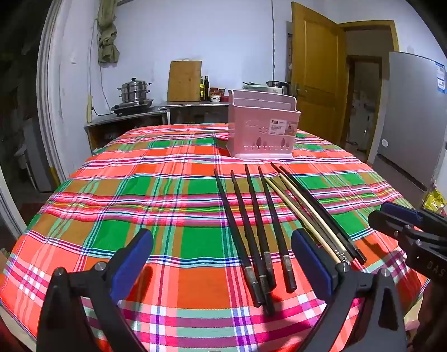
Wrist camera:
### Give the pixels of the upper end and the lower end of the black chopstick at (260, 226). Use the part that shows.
(245, 164) and (272, 289)

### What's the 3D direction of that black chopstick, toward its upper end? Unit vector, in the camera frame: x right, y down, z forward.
(0.00, -0.48, 0.88)

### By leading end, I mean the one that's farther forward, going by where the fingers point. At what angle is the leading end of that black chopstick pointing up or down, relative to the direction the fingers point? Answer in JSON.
{"direction": "up", "degrees": 15}

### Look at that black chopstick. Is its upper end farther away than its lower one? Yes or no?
Yes

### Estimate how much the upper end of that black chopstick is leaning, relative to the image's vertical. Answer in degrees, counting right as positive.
-12

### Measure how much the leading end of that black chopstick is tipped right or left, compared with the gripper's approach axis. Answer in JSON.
{"direction": "right", "degrees": 1}

